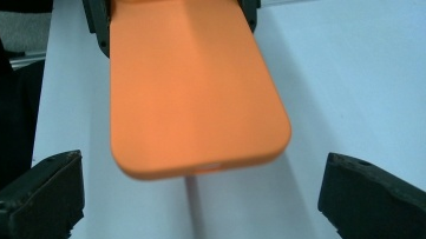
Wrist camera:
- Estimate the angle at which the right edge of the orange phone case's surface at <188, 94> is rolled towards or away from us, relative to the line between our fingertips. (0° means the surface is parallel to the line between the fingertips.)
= 3 degrees towards us
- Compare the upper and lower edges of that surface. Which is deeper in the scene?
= The upper edge
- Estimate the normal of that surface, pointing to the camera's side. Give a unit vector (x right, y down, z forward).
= (0.08, -0.56, -0.82)
